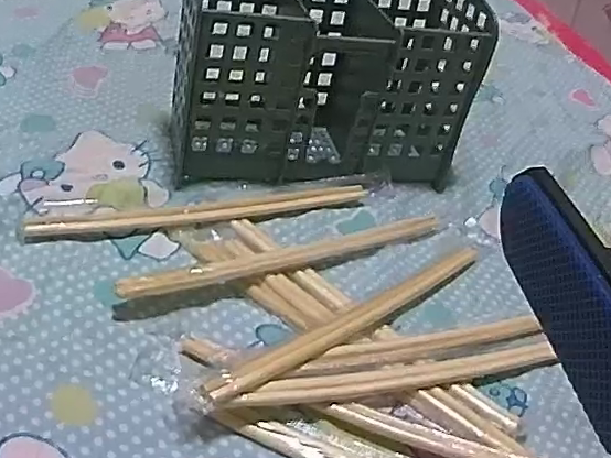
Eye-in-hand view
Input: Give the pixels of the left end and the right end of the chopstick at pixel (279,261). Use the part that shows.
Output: (115,291) and (442,219)
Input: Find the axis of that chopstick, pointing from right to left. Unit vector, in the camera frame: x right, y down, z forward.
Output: x=-0.80, y=0.16, z=-0.57
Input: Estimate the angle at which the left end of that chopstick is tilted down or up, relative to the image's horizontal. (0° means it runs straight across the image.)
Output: Down by 12°
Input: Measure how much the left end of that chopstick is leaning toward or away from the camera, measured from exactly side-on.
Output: Toward the camera by 35°
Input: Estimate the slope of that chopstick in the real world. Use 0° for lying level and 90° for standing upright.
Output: 3°
